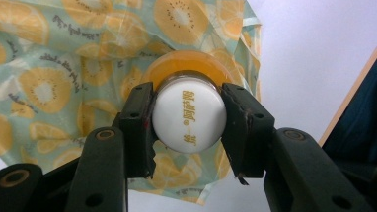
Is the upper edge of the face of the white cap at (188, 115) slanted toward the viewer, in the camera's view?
yes
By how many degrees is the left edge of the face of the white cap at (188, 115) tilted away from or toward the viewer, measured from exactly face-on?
3 degrees toward the viewer
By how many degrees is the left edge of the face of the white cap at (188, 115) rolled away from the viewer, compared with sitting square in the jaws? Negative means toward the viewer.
3
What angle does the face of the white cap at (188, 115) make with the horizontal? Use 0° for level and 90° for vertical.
4 degrees
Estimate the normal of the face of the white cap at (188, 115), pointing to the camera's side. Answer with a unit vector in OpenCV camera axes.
(0.05, 0.25, -0.97)
